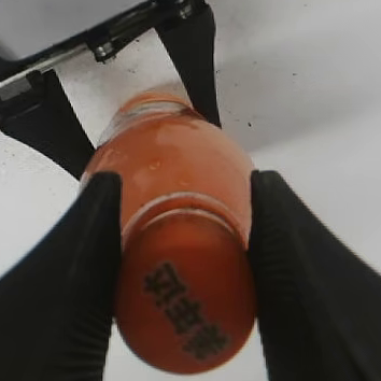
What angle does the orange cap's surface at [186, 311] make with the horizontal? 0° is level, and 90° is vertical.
9 degrees

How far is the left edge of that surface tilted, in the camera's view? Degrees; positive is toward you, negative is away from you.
1

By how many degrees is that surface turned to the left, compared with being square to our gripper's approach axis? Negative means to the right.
0

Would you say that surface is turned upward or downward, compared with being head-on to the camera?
Down

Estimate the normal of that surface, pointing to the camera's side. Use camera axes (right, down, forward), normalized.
[0.02, 0.09, -1.00]

